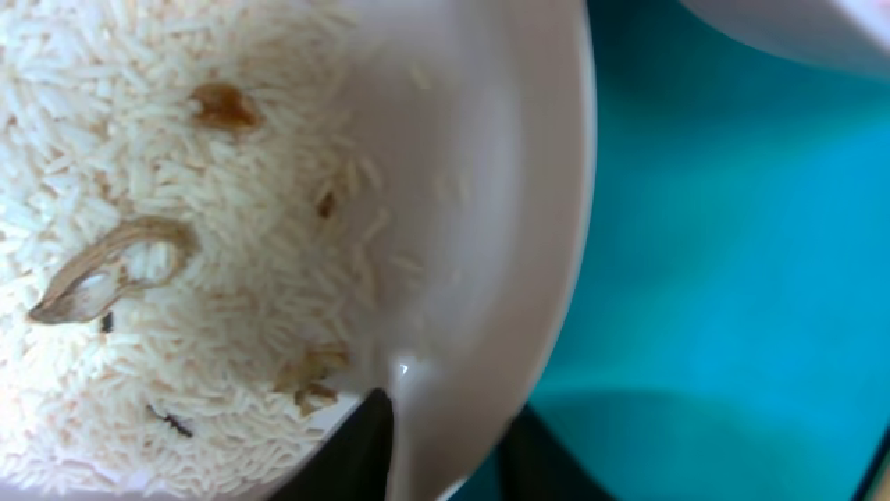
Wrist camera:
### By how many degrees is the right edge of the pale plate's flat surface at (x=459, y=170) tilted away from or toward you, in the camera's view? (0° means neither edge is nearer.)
4 degrees away.

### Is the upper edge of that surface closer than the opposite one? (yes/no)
Yes.

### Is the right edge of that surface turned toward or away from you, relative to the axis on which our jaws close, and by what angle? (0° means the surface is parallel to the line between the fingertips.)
2 degrees away.

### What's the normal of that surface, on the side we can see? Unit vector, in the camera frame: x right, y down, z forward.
[0.03, 0.33, -0.95]

